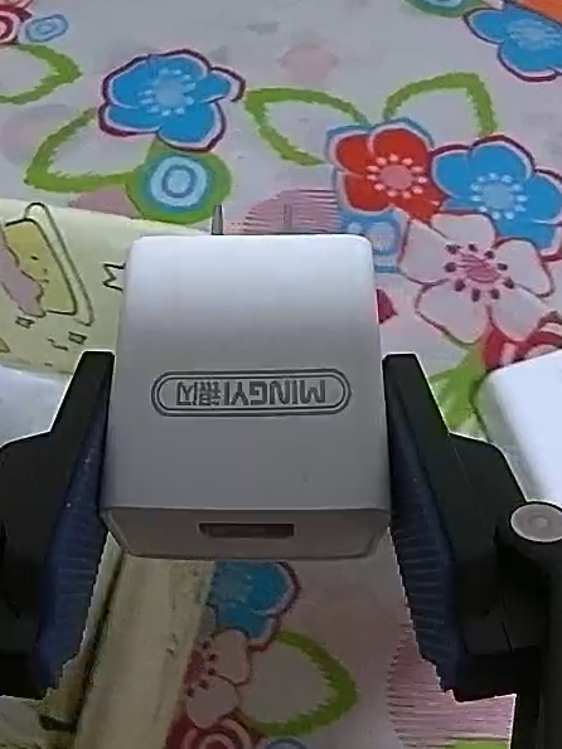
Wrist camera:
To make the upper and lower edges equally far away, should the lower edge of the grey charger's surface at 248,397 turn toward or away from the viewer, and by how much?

turn it 24° away from the viewer

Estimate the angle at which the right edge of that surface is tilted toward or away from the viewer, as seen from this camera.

3° toward

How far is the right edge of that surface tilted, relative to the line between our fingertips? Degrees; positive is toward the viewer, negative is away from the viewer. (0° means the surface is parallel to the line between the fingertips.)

3

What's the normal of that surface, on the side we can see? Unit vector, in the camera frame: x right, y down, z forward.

[-0.01, -0.43, -0.90]

